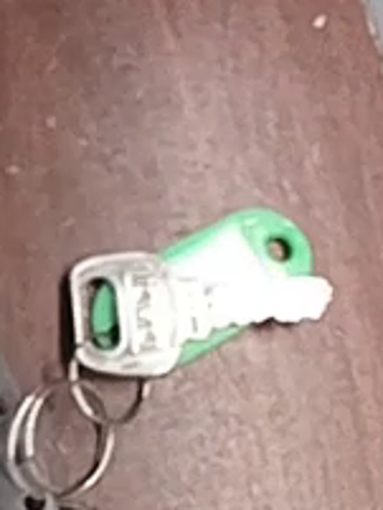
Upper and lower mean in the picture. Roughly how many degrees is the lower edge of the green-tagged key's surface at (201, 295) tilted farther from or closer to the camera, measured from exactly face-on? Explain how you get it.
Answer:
Normal (right, down, forward): x=0.30, y=-0.31, z=-0.90
Result: 16° closer.
